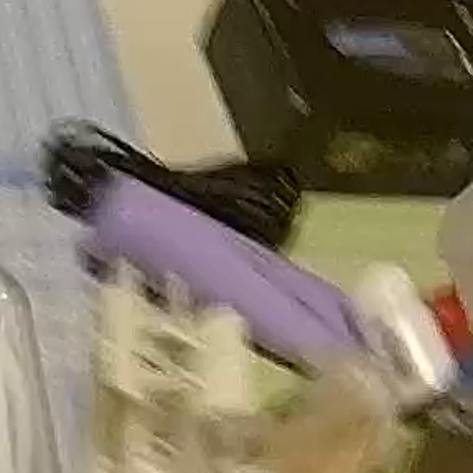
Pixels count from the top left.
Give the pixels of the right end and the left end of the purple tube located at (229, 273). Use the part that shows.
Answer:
(361, 350) and (97, 197)
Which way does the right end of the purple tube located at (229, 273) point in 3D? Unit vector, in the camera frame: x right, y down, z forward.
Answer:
(0.83, 0.48, 0.28)
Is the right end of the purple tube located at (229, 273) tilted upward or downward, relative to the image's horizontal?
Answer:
down
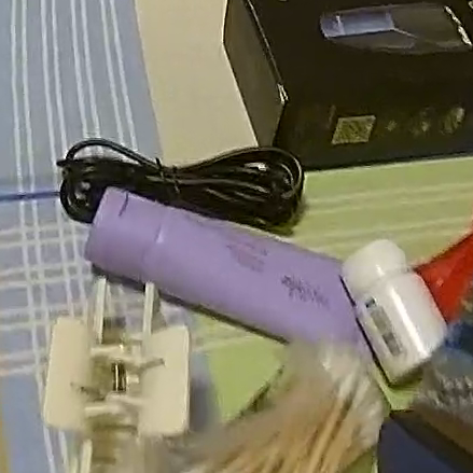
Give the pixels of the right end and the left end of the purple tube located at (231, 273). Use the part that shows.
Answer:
(369, 323) and (92, 221)
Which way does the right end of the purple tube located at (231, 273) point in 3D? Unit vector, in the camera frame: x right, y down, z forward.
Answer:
(0.93, 0.35, 0.13)
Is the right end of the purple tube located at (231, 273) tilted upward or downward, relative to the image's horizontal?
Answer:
down
